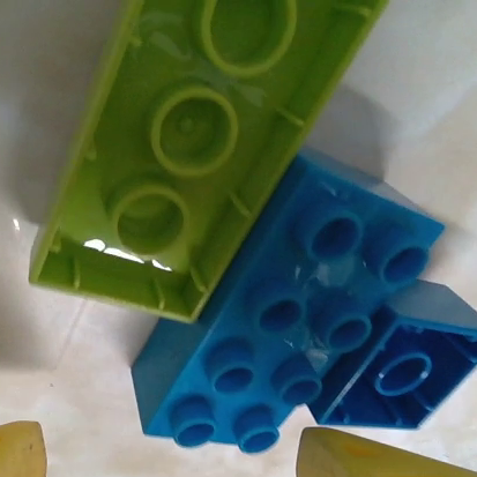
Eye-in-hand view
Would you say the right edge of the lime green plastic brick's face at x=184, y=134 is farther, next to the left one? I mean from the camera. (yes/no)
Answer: Yes.
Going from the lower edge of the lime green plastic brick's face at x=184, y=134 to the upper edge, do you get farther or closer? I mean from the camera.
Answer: Closer.
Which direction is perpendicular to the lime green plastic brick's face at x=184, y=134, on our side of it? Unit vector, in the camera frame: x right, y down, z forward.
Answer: (0.29, 0.51, -0.81)
